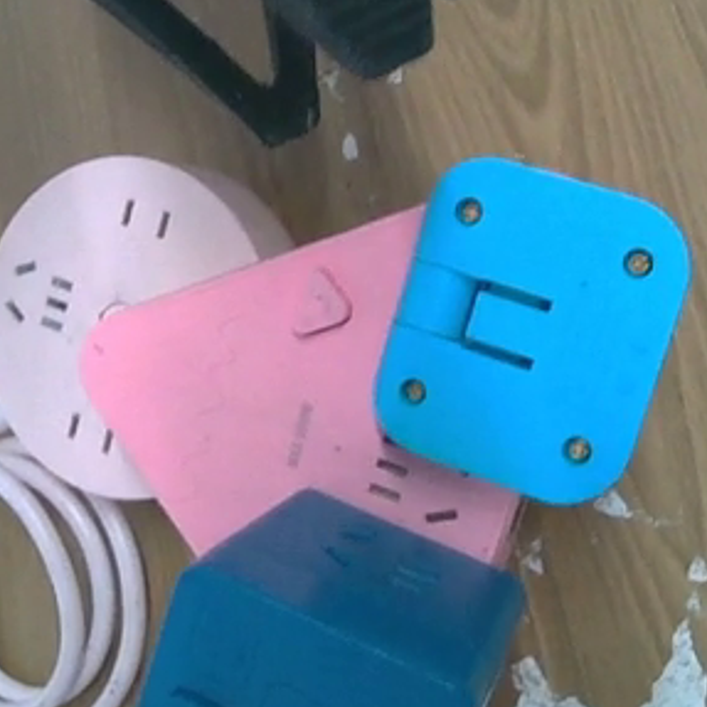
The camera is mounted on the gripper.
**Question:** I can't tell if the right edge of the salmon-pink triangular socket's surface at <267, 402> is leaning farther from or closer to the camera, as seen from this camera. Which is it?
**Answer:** Closer.

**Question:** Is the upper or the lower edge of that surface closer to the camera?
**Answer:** Upper.

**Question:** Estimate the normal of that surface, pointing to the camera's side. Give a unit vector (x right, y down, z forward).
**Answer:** x=-0.32, y=0.09, z=-0.94

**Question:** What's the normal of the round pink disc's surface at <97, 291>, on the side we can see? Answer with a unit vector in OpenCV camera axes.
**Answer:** x=-0.40, y=0.06, z=-0.91

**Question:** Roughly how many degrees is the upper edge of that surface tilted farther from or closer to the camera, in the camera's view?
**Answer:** 0°.

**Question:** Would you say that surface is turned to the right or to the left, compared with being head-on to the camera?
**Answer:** Left.

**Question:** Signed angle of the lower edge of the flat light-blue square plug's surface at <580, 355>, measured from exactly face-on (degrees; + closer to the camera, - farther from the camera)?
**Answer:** -5

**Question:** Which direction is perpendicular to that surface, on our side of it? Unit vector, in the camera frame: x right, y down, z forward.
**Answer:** x=-0.32, y=0.09, z=-0.94

